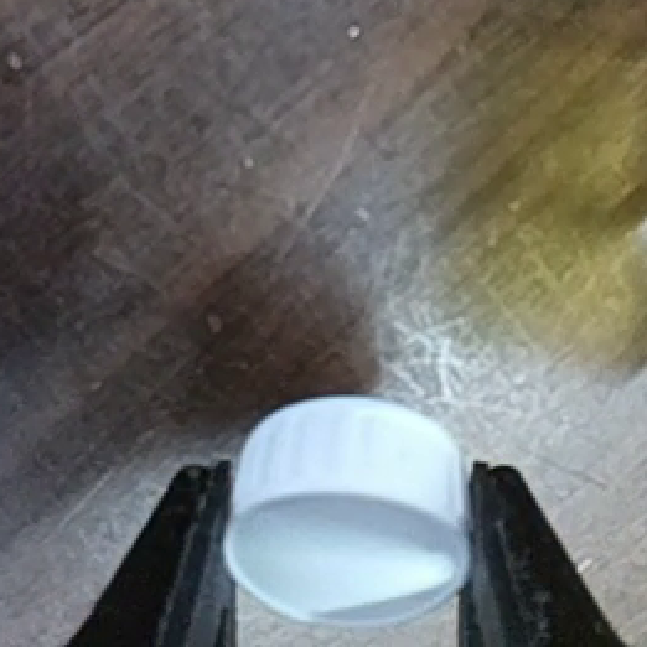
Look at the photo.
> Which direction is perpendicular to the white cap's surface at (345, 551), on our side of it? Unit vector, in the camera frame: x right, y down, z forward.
(-0.12, 0.54, -0.84)
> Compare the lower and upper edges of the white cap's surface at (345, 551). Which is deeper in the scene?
lower
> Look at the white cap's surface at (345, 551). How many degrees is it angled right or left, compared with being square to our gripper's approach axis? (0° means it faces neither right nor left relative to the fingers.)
left by 5 degrees
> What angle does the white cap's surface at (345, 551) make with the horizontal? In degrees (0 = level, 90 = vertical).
21 degrees
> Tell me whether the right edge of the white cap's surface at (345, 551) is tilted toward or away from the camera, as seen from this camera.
toward
